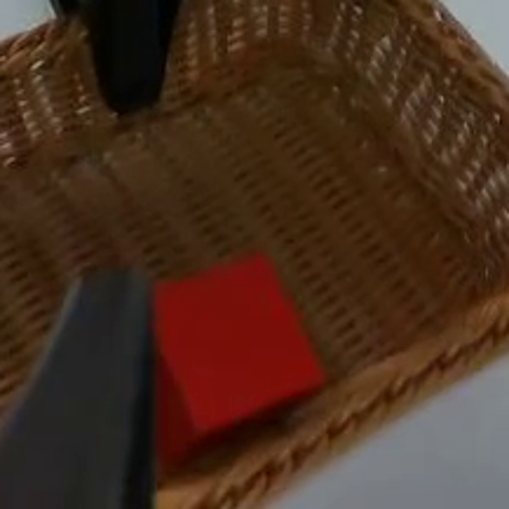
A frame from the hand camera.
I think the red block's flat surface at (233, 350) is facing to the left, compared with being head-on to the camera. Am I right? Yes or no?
no
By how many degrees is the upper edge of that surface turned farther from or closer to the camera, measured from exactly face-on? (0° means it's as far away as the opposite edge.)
25 deg farther
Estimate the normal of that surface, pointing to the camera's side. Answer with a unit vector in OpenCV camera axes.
[0.27, -0.46, -0.84]
